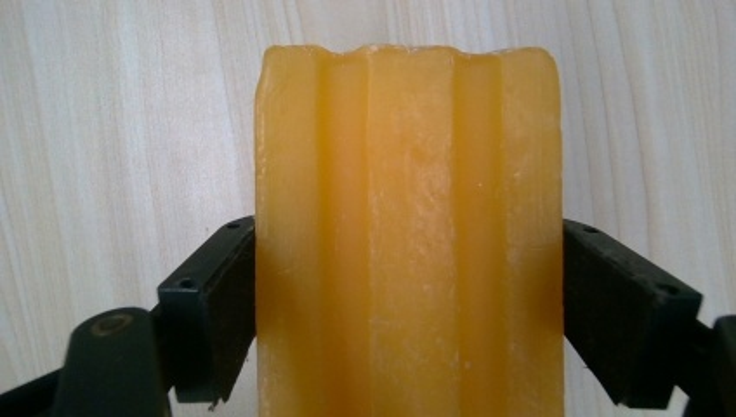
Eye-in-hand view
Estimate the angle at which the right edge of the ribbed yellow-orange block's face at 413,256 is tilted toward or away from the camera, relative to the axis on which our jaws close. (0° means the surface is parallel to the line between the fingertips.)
1° toward the camera
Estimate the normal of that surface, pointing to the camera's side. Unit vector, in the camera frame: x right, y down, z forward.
[0.00, -0.01, -1.00]
